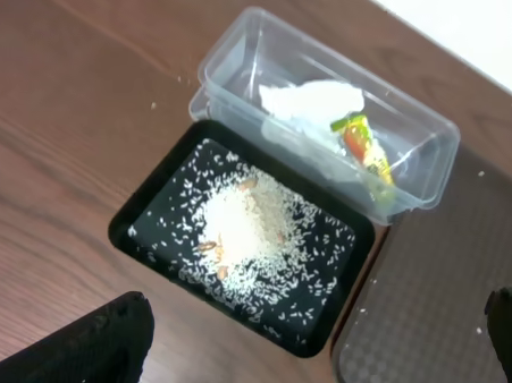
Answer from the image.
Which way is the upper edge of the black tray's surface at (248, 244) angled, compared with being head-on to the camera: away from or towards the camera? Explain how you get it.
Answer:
Normal (right, down, forward): x=0.13, y=-0.30, z=-0.95
Result: Away.
